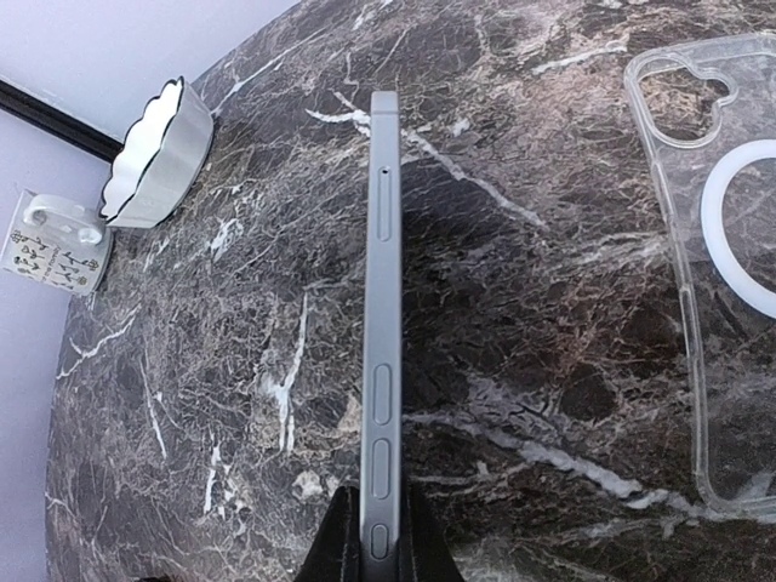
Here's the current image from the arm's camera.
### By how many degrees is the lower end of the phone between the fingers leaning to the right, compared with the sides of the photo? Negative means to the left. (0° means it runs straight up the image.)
-1

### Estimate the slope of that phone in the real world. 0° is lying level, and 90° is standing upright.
0 deg

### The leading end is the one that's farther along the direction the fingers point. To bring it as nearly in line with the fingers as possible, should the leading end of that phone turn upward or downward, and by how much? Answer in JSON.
{"turn": "down", "degrees": 44}

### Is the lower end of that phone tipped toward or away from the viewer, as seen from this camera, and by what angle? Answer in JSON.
{"direction": "toward", "degrees": 20}

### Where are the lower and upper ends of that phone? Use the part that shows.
column 378, row 581 and column 386, row 92

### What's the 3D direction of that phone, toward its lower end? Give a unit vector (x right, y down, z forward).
[-0.01, 0.94, -0.35]

